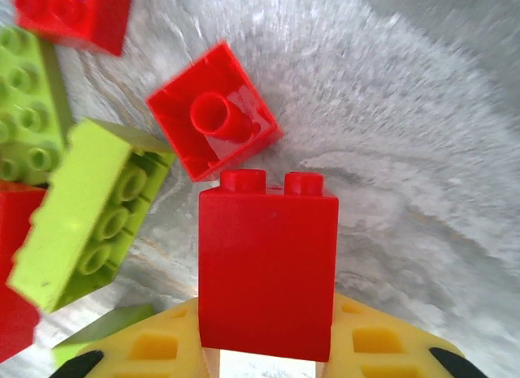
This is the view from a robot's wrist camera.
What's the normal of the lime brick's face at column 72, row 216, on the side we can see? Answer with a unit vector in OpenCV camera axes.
[-0.19, 0.04, -0.98]
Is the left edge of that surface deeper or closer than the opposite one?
deeper
